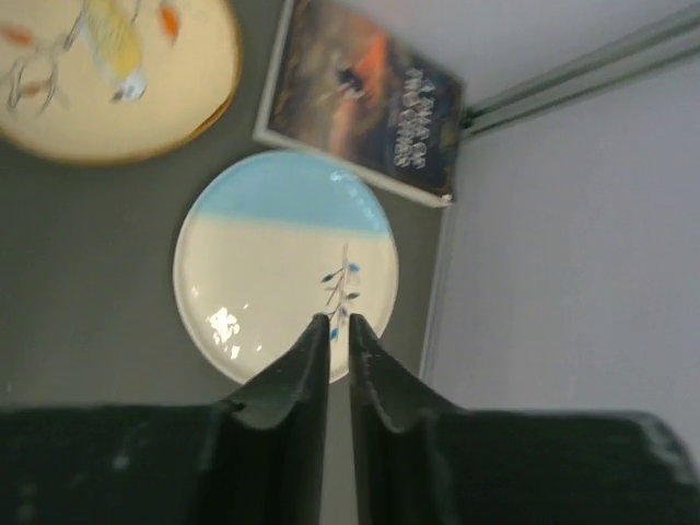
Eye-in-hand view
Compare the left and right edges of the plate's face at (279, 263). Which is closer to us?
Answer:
The left edge.
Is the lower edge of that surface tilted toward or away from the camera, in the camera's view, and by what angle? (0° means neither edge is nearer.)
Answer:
2 degrees toward the camera.
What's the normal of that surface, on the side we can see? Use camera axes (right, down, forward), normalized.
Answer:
(0.52, -0.04, -0.85)
